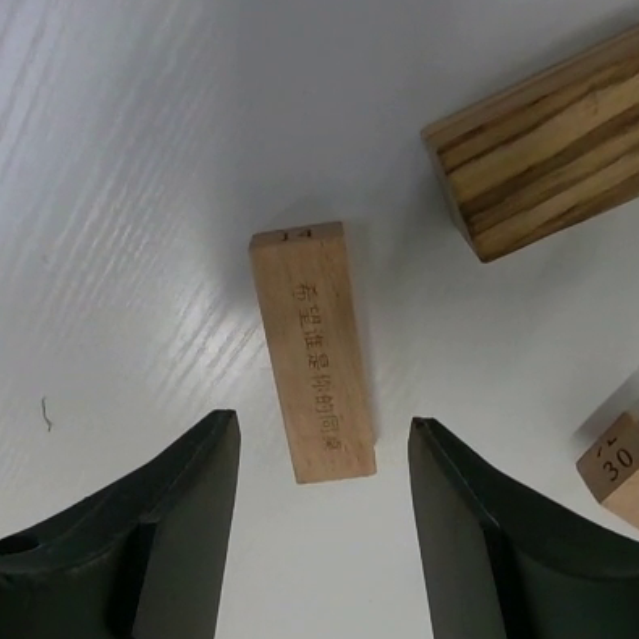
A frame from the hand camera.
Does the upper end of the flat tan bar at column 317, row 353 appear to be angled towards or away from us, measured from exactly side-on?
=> towards us
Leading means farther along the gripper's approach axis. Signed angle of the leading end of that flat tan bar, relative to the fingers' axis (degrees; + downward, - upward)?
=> -65
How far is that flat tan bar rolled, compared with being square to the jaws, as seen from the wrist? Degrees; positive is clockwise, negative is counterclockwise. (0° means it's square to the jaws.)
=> -10
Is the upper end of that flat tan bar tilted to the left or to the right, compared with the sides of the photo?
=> to the left
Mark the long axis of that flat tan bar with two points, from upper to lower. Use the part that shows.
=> column 293, row 225 and column 341, row 482
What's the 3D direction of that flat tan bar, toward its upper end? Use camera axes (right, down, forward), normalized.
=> [-0.17, -0.92, -0.36]
